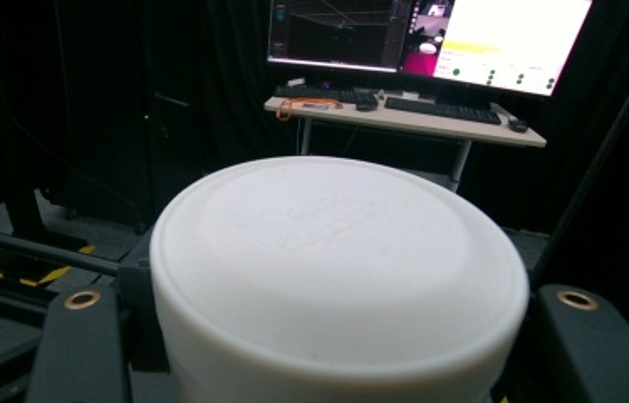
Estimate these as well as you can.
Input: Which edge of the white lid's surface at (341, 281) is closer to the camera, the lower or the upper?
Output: the lower edge
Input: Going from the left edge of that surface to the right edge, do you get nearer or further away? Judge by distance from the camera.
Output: further away
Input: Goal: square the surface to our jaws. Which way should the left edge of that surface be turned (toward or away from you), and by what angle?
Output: turn it away from me by 1 degree
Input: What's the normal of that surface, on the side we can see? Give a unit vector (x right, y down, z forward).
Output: x=0.09, y=-0.82, z=-0.57
